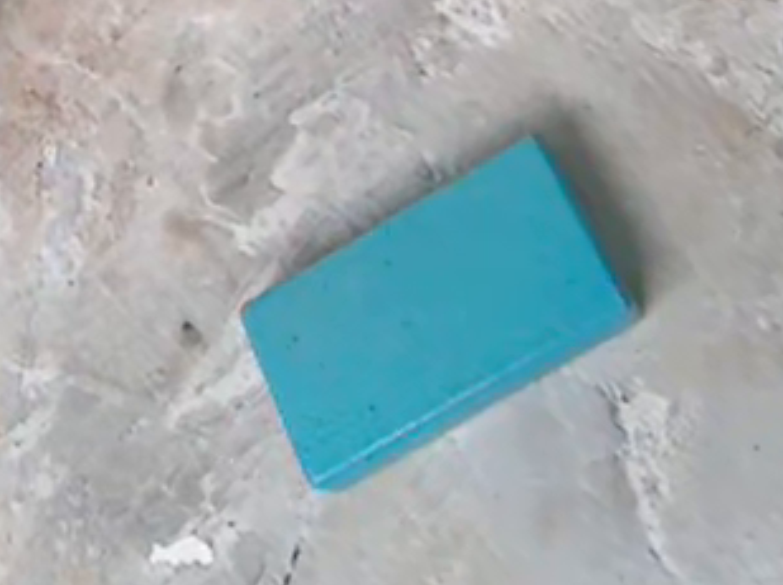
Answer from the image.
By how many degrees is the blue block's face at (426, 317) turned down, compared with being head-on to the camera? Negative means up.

-7

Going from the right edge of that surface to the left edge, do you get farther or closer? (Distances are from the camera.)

farther

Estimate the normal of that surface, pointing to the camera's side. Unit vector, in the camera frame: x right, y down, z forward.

(-0.23, -0.13, -0.96)

